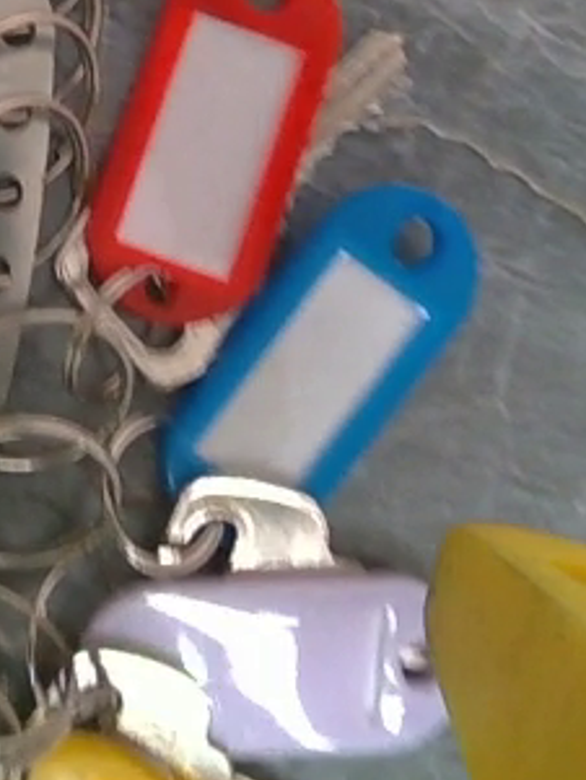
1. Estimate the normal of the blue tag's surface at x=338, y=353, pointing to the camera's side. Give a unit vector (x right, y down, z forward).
x=0.25, y=0.34, z=-0.91
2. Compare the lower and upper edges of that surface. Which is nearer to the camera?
upper
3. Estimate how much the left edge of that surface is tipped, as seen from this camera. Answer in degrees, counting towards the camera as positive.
18
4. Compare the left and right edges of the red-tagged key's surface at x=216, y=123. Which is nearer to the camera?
left
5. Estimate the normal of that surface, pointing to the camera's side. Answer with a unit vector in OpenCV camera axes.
x=0.33, y=0.06, z=-0.94
